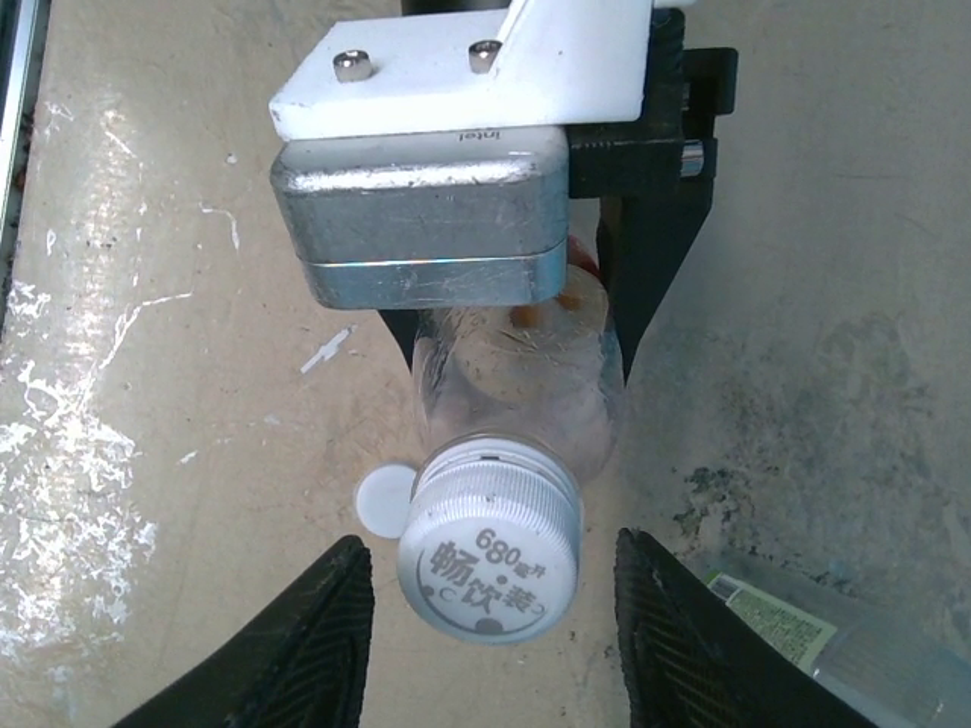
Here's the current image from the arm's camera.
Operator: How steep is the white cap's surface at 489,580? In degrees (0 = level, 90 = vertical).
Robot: 29°
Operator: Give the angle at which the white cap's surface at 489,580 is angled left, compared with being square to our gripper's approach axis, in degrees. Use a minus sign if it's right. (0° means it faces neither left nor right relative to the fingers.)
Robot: 4
